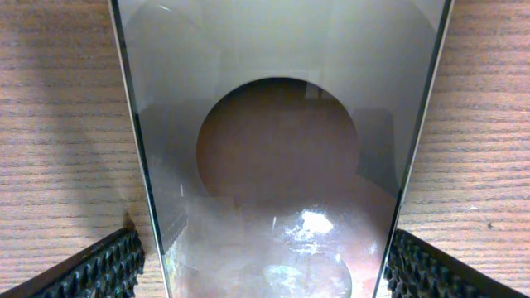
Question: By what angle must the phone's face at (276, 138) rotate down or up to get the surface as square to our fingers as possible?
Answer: Turn it down by 4 deg.

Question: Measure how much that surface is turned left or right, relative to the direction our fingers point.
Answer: Right by 2 deg.

